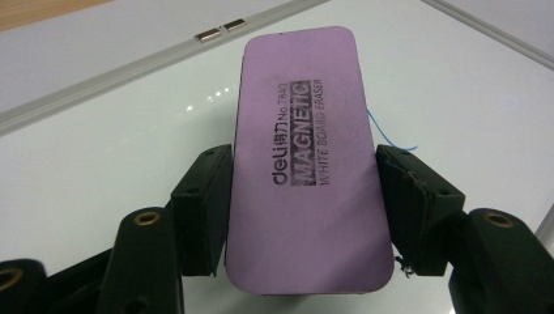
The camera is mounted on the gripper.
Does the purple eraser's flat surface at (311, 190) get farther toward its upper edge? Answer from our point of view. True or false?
true
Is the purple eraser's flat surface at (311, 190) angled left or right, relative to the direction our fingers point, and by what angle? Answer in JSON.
{"direction": "left", "degrees": 9}
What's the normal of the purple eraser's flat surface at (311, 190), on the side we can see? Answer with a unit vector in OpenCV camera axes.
x=-0.12, y=-0.38, z=-0.92
